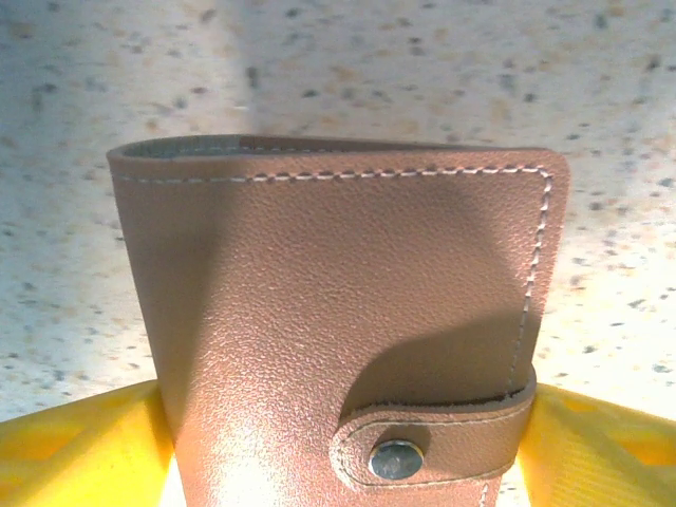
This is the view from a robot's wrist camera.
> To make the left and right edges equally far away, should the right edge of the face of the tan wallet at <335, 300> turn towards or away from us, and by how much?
Turn it 4° towards us
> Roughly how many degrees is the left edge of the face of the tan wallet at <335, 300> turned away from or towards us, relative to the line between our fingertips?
5° towards
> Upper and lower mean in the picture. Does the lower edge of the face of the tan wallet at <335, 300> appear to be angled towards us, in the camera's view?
No
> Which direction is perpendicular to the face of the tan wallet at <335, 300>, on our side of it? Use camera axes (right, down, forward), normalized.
x=0.06, y=0.38, z=-0.92
